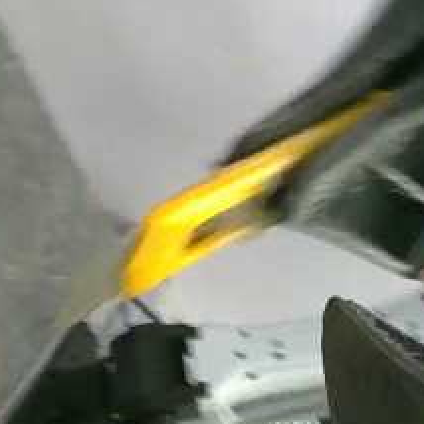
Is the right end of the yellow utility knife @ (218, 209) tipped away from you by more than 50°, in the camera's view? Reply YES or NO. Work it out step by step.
Ends: right (381, 88); left (62, 324)
Axis, left to right (right, down, forward): [0.64, -0.48, 0.60]
Result: NO
